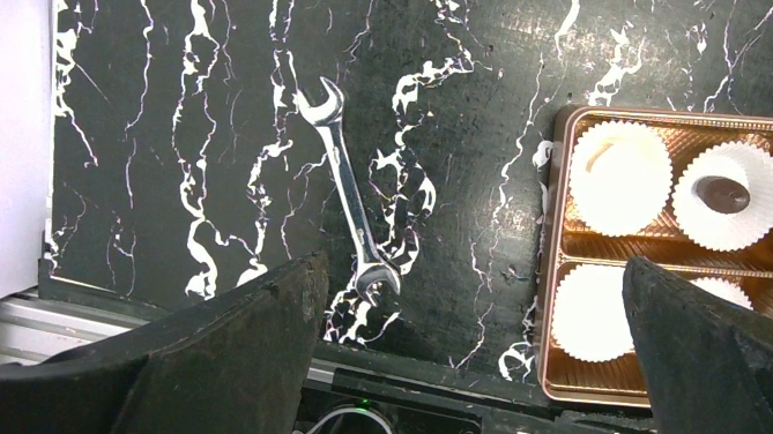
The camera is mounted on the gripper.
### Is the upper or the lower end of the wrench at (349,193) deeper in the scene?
Lower.

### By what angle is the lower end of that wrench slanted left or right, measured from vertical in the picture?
17 degrees right.

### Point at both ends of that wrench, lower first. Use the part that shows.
(382,303) and (314,79)

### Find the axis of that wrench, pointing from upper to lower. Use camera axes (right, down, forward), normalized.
x=0.27, y=0.94, z=0.20

